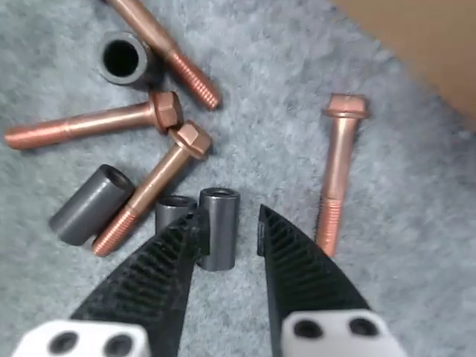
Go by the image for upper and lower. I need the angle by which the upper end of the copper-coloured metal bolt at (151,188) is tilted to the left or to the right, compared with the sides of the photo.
right by 39°

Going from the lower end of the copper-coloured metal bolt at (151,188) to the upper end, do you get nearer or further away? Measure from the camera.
nearer

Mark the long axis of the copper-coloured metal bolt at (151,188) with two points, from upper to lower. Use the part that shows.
(200,127) and (97,255)

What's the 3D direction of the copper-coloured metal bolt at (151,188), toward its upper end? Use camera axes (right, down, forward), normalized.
(0.64, -0.74, -0.21)

